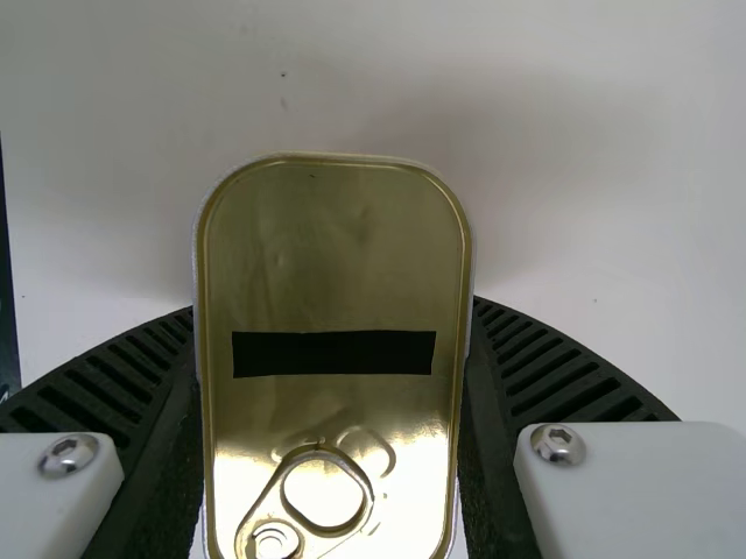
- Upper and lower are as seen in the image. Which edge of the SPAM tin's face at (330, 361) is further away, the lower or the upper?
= Lower.
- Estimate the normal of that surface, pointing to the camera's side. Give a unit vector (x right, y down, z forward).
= x=0.10, y=0.10, z=-0.99
